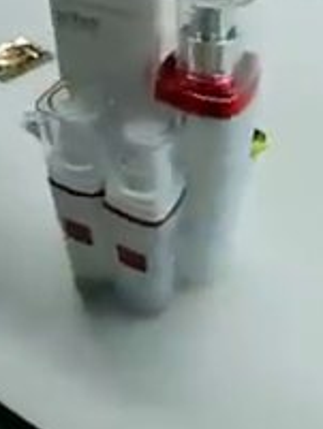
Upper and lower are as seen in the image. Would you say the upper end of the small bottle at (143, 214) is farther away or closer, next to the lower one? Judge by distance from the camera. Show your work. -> Ends: upper (139, 116); lower (149, 312)
Axis, lower to upper (right, down, forward): [-0.01, -0.71, -0.71]
Result: closer
